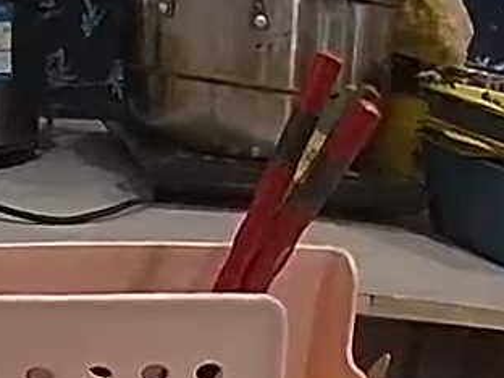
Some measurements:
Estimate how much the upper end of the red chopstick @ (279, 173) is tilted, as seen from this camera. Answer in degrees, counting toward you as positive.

6

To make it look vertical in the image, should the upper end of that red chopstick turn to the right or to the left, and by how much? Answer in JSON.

{"turn": "left", "degrees": 25}

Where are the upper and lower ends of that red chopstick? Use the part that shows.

(333, 54) and (222, 293)

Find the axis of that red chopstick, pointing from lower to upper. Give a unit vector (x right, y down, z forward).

(0.43, -0.89, -0.13)

